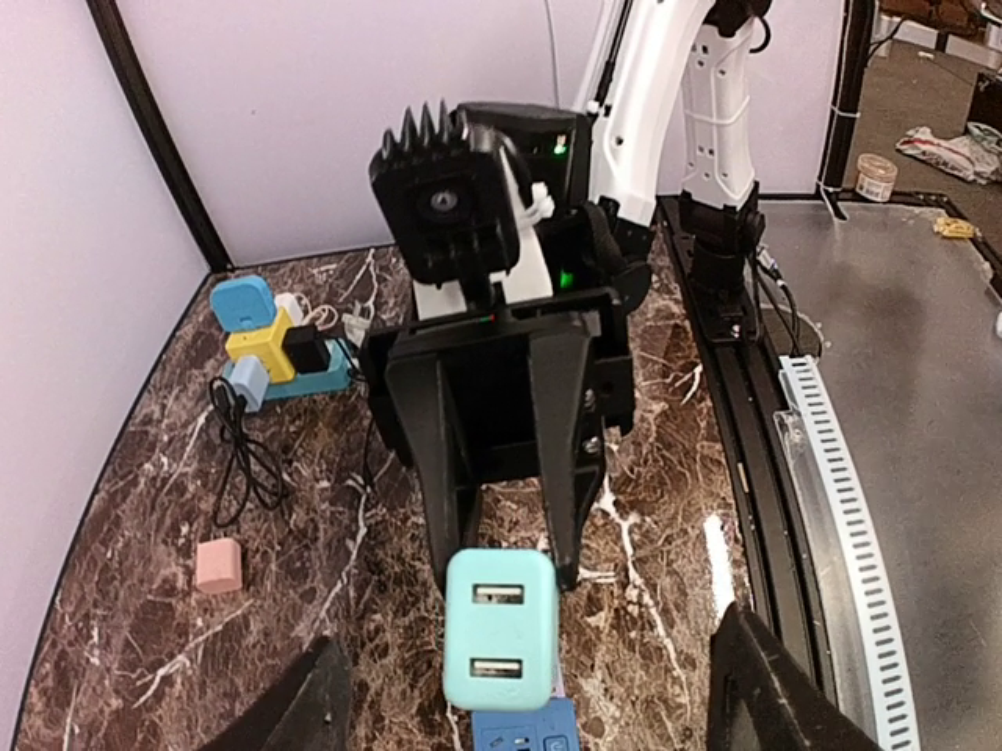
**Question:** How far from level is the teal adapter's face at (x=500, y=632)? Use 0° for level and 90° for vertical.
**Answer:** 19°

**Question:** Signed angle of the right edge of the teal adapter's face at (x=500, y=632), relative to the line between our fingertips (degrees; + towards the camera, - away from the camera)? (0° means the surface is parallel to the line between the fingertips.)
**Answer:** 5

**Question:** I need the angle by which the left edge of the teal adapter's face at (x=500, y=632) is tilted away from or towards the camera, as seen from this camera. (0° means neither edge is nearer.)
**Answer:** away by 5°

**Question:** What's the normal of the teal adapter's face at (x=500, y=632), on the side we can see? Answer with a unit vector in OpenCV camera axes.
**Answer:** x=-0.09, y=-0.38, z=-0.92

